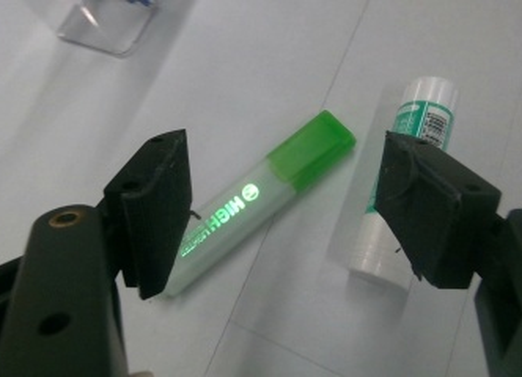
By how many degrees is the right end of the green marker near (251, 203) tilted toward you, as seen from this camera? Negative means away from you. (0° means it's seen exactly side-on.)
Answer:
-4
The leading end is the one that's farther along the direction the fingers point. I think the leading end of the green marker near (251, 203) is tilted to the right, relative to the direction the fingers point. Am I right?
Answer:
Yes
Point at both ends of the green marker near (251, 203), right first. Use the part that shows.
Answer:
(343, 124) and (156, 284)
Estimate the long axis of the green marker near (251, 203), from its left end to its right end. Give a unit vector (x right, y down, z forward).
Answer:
x=0.76, y=-0.64, z=0.11
